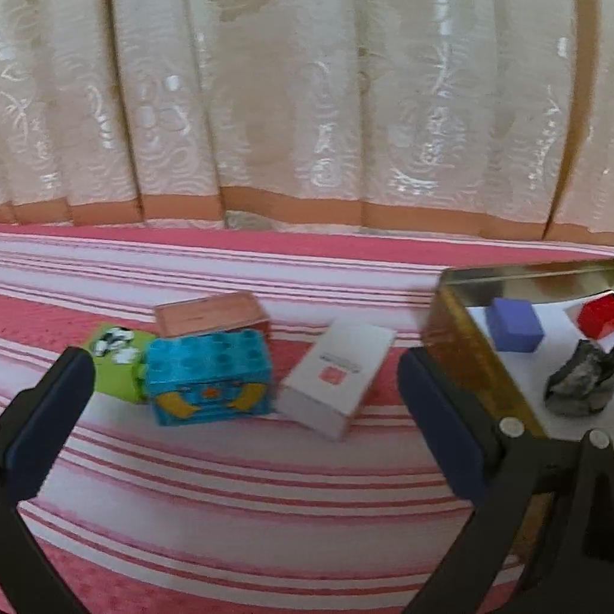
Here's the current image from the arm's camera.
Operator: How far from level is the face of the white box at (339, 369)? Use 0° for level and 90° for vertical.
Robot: 1°
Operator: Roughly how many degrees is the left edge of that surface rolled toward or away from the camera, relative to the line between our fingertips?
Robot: 0°
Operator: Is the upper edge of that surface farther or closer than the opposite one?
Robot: Farther
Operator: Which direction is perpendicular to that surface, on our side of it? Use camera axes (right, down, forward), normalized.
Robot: (0.10, -0.79, -0.61)
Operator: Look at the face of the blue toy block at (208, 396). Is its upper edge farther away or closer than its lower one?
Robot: Closer
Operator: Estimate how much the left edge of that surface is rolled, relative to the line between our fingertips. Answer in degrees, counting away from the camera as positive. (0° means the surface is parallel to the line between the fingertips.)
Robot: -9
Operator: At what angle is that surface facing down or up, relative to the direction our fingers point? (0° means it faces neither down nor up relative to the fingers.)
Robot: Down by 10°
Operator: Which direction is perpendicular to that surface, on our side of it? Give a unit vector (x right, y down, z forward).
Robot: (0.31, 0.56, -0.76)
